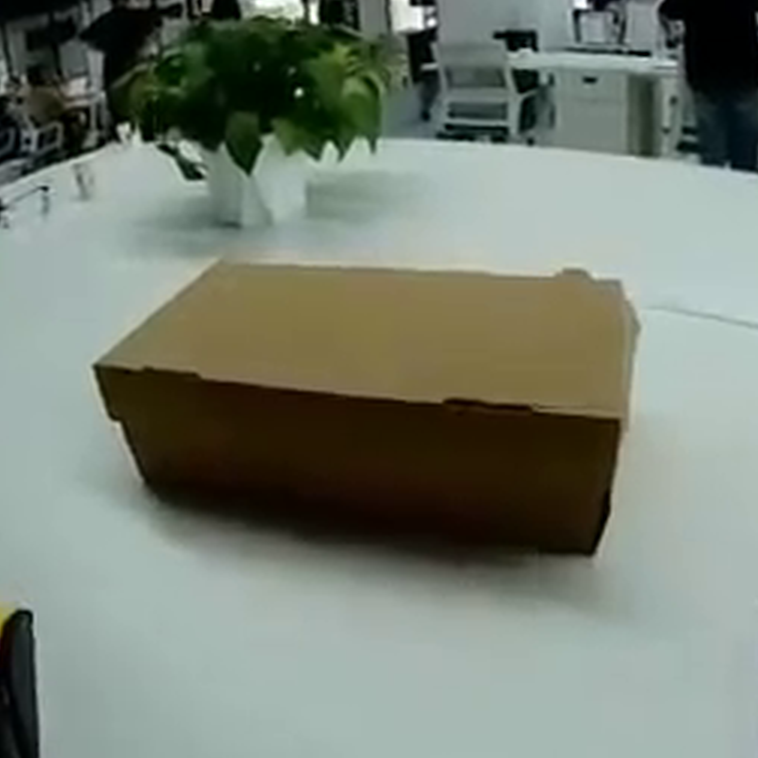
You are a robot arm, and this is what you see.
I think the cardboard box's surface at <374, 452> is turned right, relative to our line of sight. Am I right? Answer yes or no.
No.
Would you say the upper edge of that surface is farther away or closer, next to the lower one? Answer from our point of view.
Closer.
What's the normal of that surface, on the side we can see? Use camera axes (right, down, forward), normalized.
(-0.31, 0.54, -0.78)
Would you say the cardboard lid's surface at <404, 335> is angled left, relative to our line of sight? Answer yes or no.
Yes.
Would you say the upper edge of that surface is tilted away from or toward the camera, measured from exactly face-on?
Away.
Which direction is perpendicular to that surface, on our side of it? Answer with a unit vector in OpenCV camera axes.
(-0.10, -0.84, -0.53)
